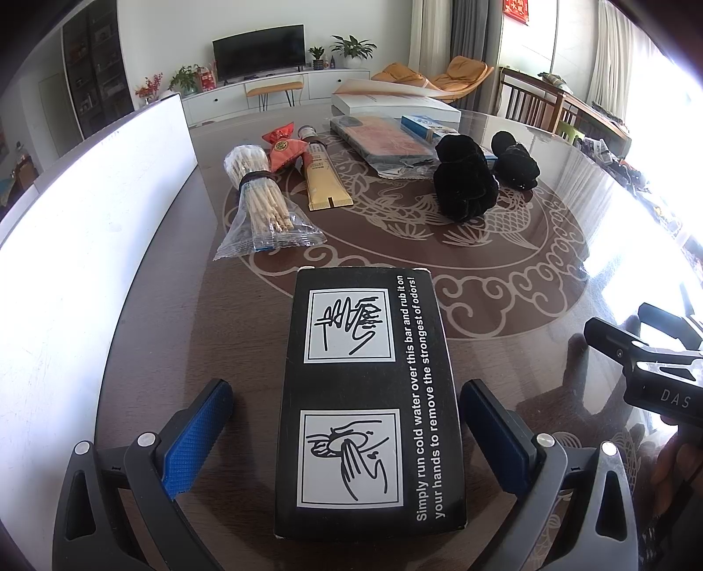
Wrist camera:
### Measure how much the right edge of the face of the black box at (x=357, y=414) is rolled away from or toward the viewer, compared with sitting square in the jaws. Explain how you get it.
Normal (right, down, forward): (-0.01, -0.63, -0.78)
Line between the fingertips: (1.00, 0.01, 0.04)
Result: toward by 3 degrees

